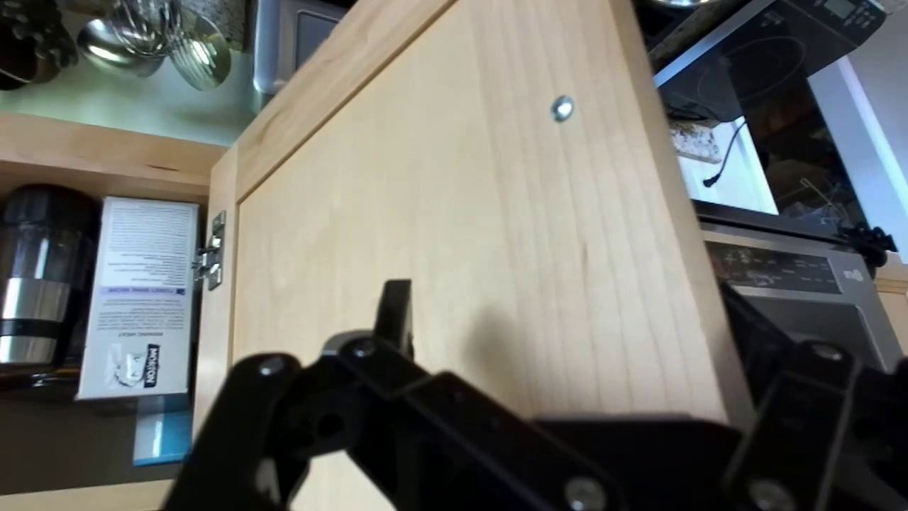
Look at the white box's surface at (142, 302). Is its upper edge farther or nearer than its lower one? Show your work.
Normal (right, down, forward): [0.43, -0.33, -0.84]
Result: farther
